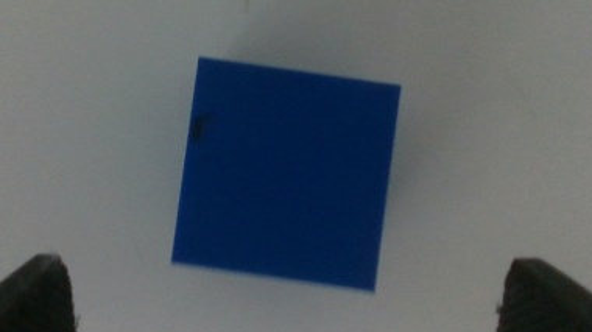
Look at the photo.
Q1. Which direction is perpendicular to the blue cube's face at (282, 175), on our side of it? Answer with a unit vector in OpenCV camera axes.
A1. (0.07, -0.03, -1.00)

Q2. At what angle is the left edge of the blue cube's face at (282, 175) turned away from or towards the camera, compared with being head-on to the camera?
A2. 3 deg towards

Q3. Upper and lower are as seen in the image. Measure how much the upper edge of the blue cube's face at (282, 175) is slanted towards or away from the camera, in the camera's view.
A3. 1 deg away

